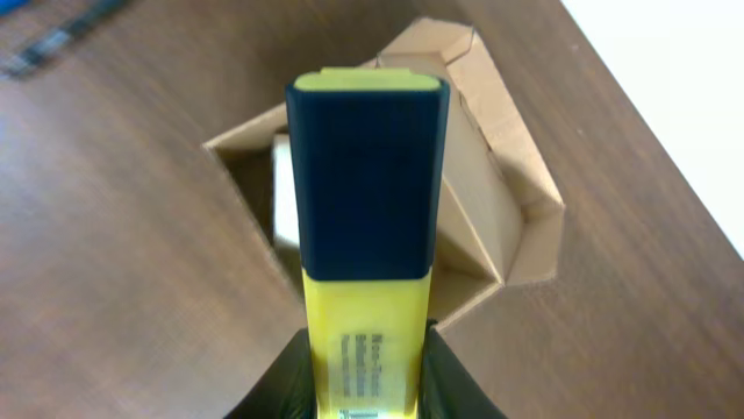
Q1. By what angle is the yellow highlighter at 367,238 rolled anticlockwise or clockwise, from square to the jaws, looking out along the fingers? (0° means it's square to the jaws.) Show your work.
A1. Ends: upper 368,68; lower 367,418
Axis, lower to upper (right, down, forward): [0.01, -0.91, -0.40]
Fingers: [0.00, -0.42, 0.91]
Result: 0°

